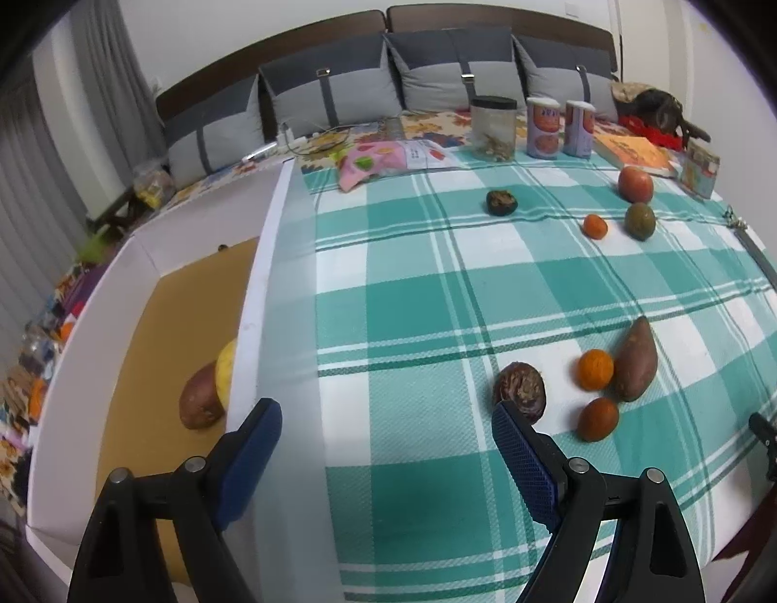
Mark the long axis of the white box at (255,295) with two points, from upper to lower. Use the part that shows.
(291,160) and (239,434)
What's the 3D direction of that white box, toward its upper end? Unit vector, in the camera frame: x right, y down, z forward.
(-0.18, -0.70, 0.69)
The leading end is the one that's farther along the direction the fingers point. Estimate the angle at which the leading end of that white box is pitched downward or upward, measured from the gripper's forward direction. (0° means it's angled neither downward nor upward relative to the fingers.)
34 degrees upward
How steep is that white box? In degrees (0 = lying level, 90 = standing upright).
0 degrees
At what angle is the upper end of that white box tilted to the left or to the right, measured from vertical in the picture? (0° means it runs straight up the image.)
11 degrees to the right
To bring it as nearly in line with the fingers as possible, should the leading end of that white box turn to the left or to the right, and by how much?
Turn it 11 degrees to the right
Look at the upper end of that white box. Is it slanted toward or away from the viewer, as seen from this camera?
Away from the viewer
